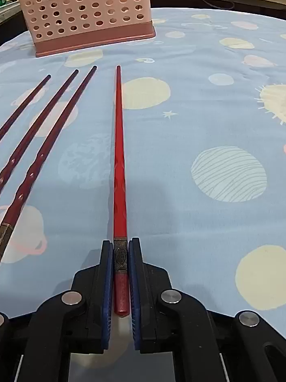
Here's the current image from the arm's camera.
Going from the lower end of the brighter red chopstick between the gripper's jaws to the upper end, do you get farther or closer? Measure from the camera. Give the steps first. Ends: upper (118, 66); lower (121, 316)
Axis, lower to upper (right, down, forward): [-0.07, -0.78, 0.62]
Result: Farther.
